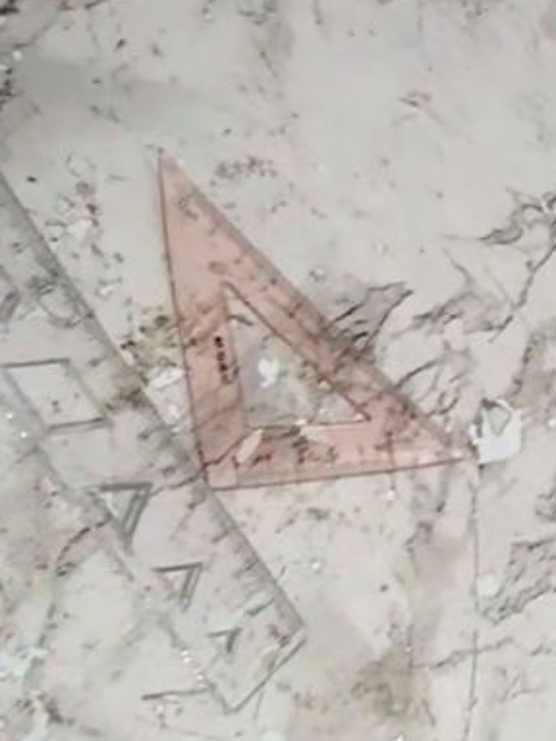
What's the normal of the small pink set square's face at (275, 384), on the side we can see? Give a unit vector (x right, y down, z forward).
x=0.58, y=-0.26, z=-0.77
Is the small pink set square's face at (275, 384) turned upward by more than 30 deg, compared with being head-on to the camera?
no
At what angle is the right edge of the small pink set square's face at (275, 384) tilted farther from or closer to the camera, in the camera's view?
36 deg farther from the camera
